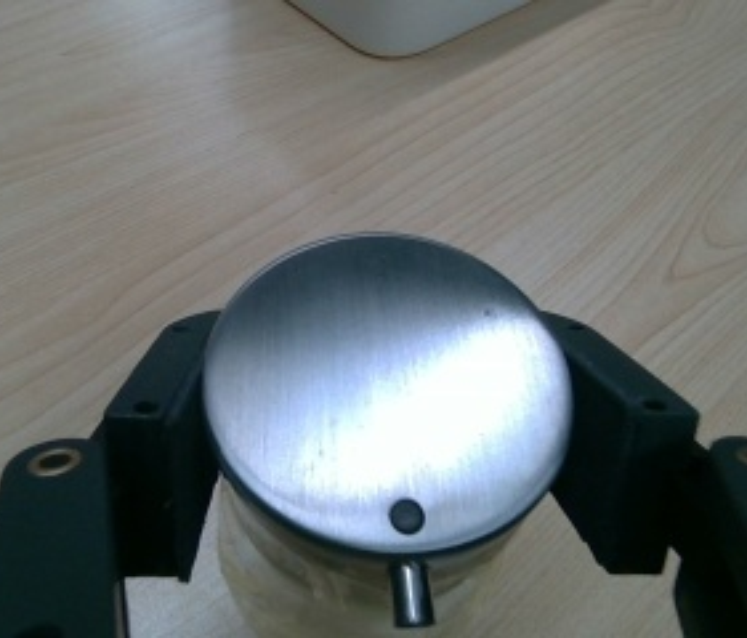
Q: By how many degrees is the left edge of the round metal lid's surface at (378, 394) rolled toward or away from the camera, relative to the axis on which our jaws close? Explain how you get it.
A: Normal (right, down, forward): (0.09, -0.60, -0.79)
Line between the fingertips: (0.99, 0.00, 0.11)
Result: 0 degrees
